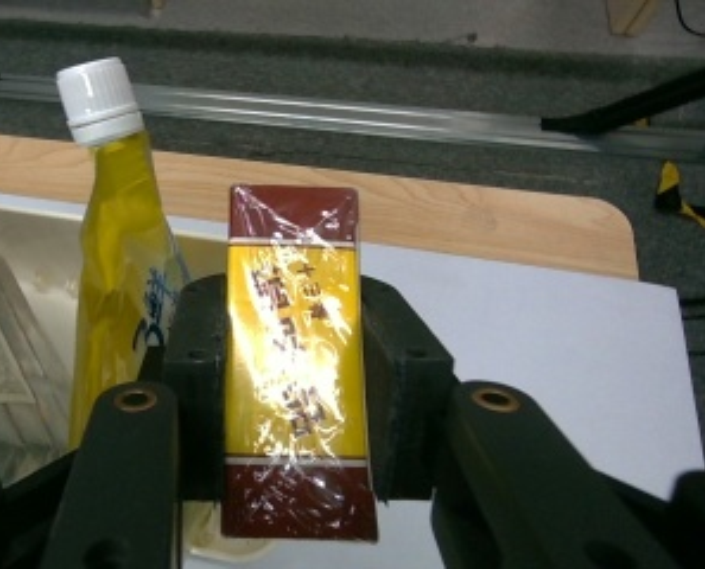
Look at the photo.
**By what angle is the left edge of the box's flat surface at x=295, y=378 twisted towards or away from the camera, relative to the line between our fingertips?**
2 degrees away.

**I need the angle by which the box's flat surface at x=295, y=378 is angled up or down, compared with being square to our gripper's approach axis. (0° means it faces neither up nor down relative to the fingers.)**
34 degrees up.

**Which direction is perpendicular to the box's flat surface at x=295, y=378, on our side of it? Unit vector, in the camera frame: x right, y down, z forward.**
(0.19, -0.28, -0.94)

